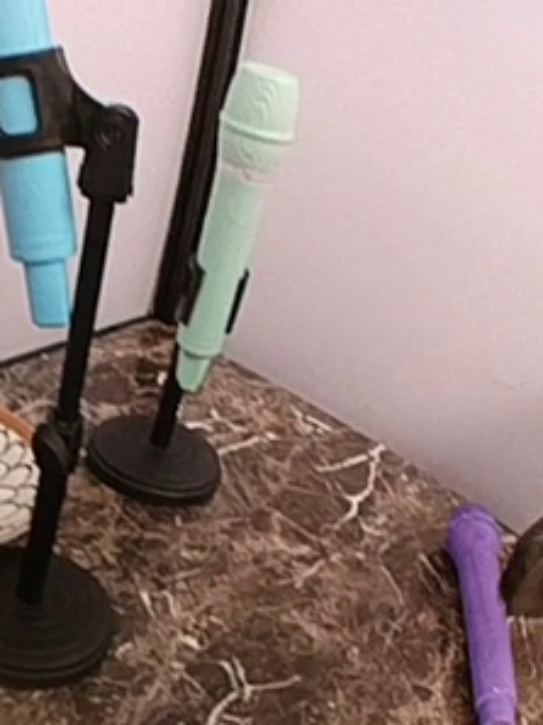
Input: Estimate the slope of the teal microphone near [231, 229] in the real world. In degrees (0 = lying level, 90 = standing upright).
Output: 81 deg
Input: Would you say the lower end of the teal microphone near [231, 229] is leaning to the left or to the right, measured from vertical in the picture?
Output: to the left
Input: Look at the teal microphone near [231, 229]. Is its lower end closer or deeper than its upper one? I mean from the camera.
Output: deeper
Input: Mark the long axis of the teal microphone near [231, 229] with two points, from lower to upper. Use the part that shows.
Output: [190, 391] and [266, 65]
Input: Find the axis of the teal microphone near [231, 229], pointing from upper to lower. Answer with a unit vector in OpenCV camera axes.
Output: (-0.28, 0.81, 0.51)
